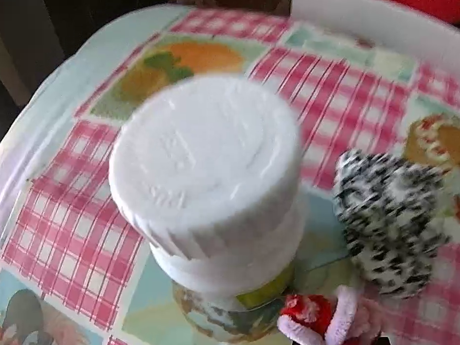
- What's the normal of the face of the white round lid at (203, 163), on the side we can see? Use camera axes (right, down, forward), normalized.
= (-0.14, -0.53, -0.84)
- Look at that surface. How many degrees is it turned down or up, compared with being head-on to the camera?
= Up by 34 degrees.
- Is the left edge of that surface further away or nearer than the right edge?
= Further away.
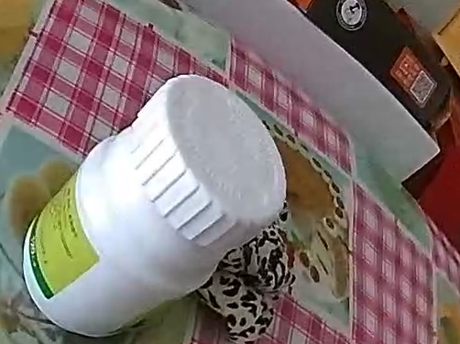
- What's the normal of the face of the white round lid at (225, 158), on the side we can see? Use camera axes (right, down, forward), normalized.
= (0.64, -0.48, -0.60)
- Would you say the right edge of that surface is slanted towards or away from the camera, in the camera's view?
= Away.
